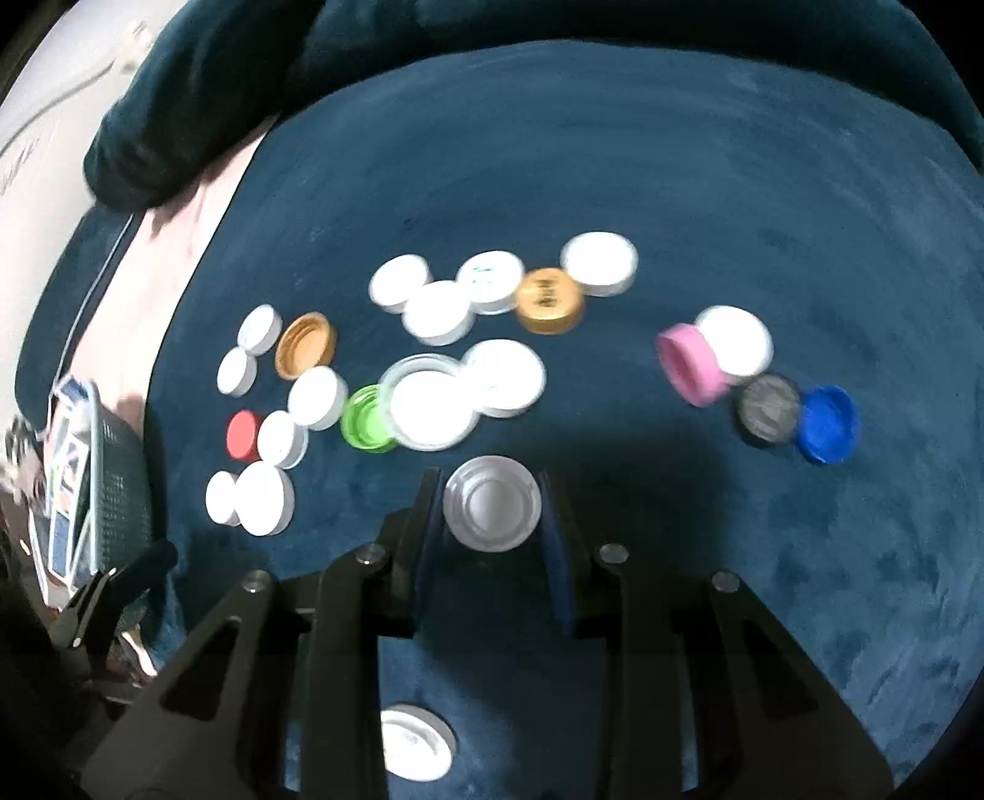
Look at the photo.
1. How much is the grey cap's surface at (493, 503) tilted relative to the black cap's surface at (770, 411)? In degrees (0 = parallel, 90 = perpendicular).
14°
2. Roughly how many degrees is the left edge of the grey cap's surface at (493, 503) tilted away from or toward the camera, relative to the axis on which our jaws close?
8° away
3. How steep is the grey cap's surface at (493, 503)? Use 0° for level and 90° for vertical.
10°
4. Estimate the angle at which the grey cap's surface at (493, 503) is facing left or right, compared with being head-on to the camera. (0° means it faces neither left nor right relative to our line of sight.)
6° left
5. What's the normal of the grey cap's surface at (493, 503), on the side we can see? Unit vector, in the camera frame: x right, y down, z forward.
x=-0.11, y=-0.24, z=-0.96
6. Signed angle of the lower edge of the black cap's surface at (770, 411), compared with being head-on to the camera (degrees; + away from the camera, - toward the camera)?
-16
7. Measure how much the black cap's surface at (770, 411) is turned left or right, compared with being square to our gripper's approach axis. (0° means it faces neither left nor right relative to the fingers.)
25° left
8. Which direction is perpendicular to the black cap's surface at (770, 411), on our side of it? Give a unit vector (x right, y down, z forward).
x=-0.34, y=-0.29, z=-0.89
